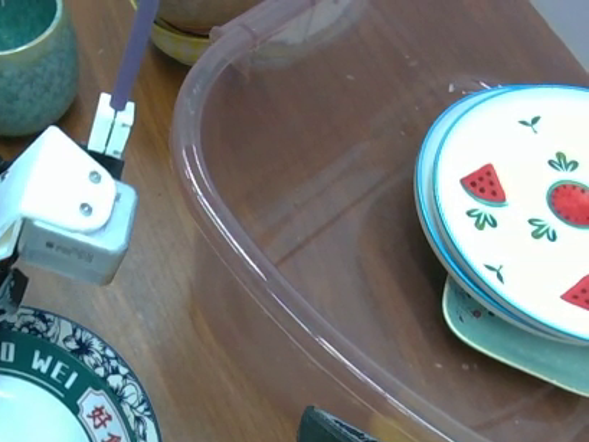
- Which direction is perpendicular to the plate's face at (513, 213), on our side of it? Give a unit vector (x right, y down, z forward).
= [0.27, -0.56, -0.78]
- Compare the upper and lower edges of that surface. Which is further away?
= upper
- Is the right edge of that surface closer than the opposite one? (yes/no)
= no
